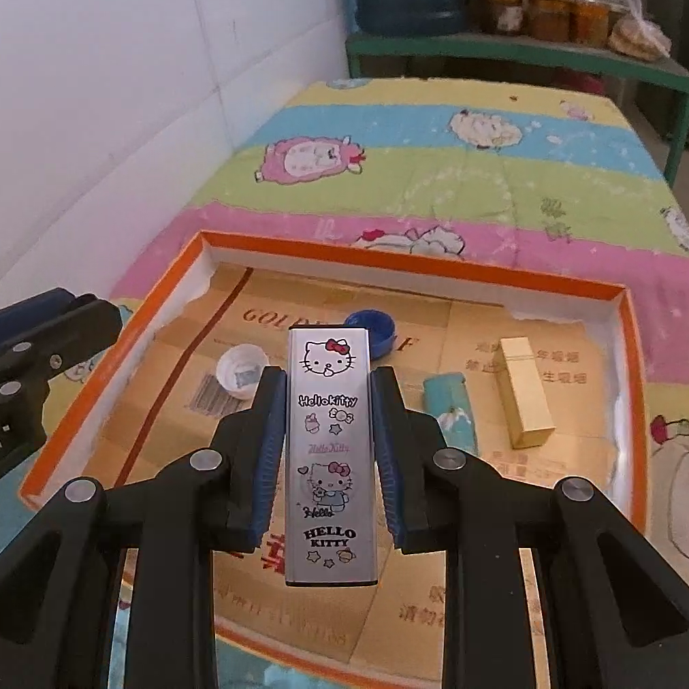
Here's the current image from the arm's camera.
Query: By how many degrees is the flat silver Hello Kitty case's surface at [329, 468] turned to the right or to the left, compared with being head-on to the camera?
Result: 2° left
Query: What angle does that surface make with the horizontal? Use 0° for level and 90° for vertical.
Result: 14°
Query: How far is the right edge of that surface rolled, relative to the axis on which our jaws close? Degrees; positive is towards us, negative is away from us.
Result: 2
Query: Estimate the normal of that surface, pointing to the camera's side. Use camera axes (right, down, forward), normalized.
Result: (-0.01, -0.41, -0.91)
